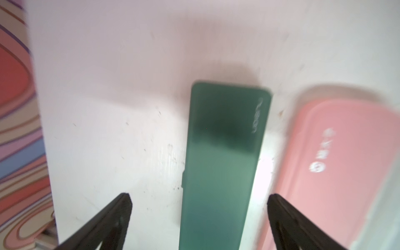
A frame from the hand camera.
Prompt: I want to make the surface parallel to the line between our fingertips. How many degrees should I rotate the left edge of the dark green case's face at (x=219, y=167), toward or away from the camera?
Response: Turn it toward the camera by 11 degrees.

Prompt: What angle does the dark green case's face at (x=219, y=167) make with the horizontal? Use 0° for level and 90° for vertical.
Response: 0 degrees.

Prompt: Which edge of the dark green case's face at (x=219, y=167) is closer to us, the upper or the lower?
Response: Upper.

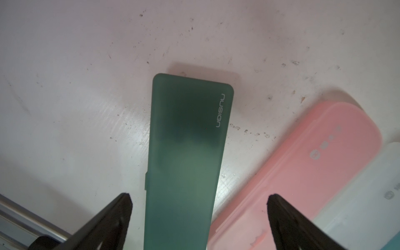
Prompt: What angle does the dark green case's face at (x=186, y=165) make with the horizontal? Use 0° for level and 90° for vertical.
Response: 2 degrees.

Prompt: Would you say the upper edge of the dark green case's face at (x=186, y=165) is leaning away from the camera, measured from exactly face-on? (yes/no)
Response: No.

